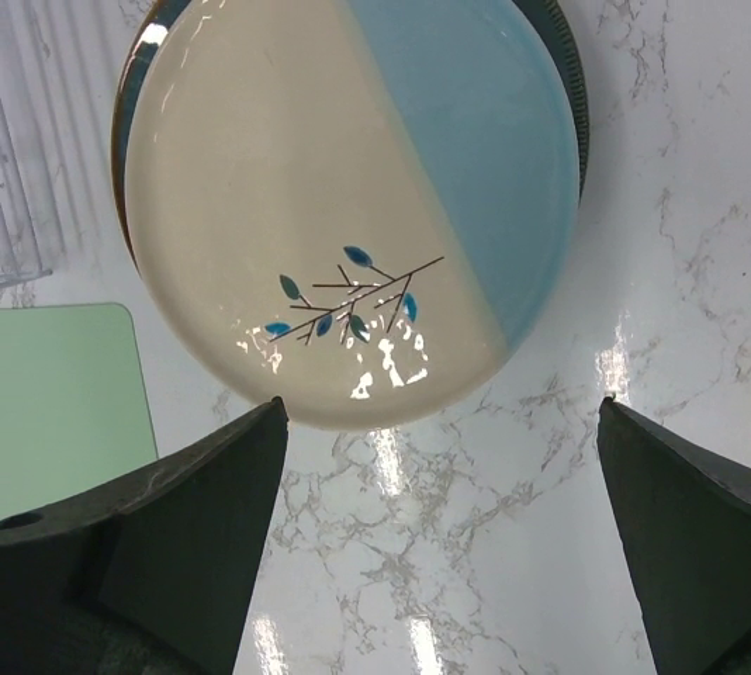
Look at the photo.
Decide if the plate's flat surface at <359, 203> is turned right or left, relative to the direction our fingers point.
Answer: left
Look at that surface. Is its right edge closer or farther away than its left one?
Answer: closer
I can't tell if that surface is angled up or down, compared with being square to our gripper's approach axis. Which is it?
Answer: up
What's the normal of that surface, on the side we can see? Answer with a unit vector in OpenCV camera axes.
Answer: x=-0.35, y=0.12, z=-0.93
